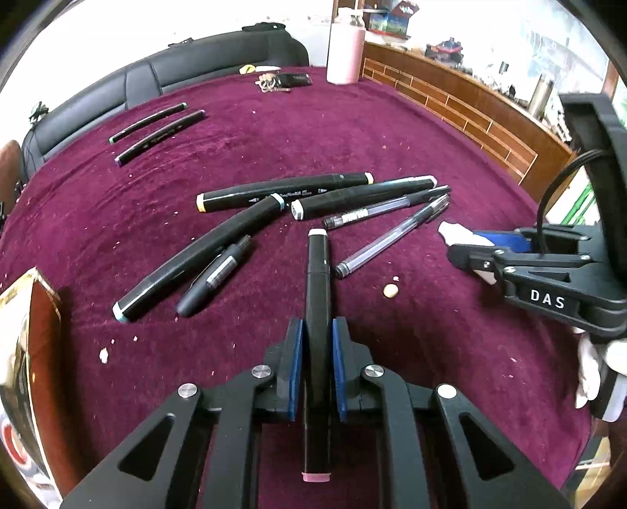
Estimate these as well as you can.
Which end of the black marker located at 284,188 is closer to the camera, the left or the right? left
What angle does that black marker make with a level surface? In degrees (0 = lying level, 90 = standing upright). 1 deg
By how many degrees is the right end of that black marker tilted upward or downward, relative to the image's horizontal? 8 deg up
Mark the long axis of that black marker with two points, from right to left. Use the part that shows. 373,179 and 196,205
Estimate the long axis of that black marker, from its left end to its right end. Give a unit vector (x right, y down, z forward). [0.96, -0.18, 0.20]
